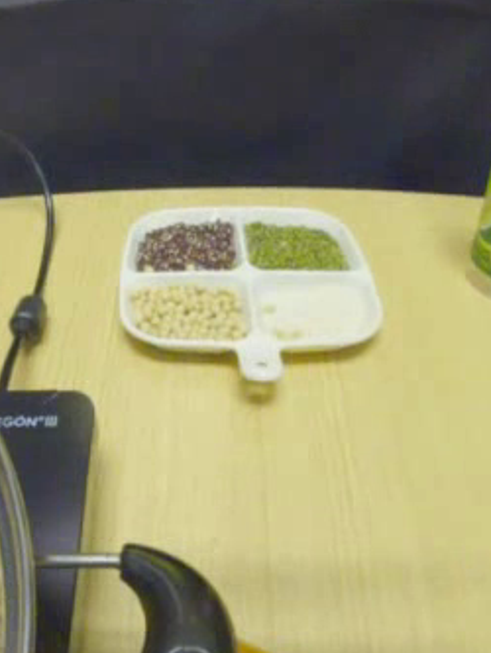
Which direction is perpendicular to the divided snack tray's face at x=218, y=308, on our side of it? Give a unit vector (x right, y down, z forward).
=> [0.06, -0.74, -0.67]
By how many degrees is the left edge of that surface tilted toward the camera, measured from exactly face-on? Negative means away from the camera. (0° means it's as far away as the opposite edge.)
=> 2
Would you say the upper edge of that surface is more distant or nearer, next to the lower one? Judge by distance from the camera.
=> more distant
